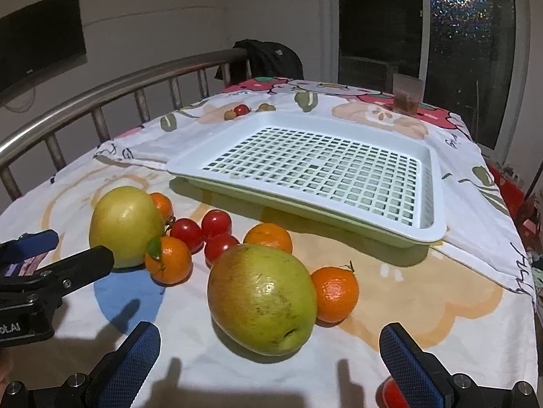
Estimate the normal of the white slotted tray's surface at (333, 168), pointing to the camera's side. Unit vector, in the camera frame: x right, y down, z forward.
x=-0.03, y=-0.81, z=-0.58
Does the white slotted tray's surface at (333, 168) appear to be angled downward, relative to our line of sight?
no
